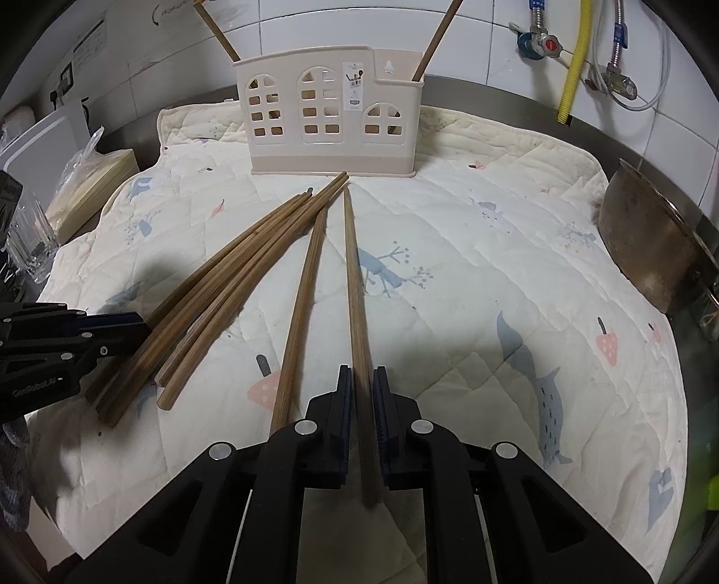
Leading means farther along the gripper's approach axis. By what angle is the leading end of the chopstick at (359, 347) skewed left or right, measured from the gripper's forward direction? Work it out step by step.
Ends: upper (347, 186); lower (372, 507)
Axis, lower to upper (right, down, forward): (-0.07, -0.74, 0.67)
Fingers: (0.00, -0.21, 0.98)
Result: 5 degrees left
